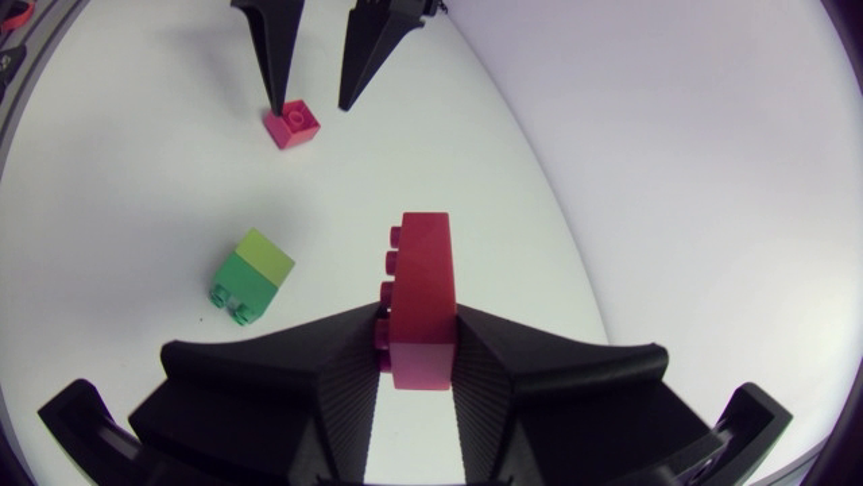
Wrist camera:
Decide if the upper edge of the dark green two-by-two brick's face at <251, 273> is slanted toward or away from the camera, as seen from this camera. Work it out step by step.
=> Normal (right, down, forward): x=0.69, y=-0.39, z=-0.62
Result: away
